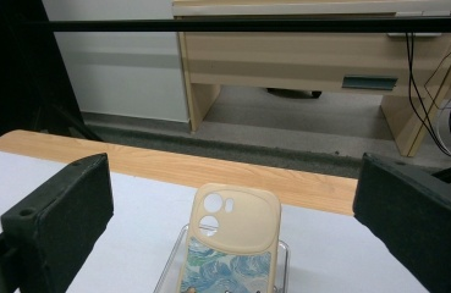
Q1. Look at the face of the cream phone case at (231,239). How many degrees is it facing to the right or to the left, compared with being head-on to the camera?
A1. Left by 8 deg

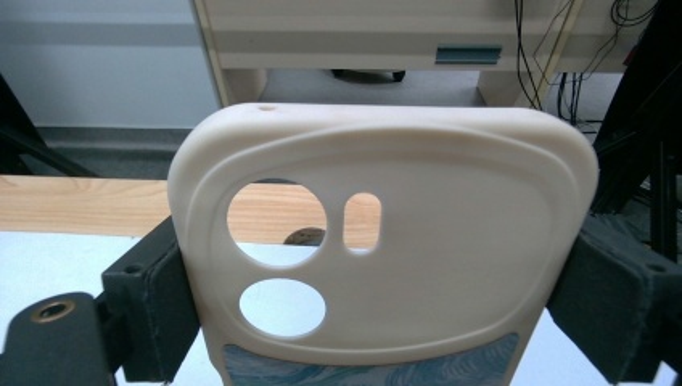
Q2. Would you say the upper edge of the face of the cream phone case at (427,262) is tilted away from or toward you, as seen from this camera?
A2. Toward

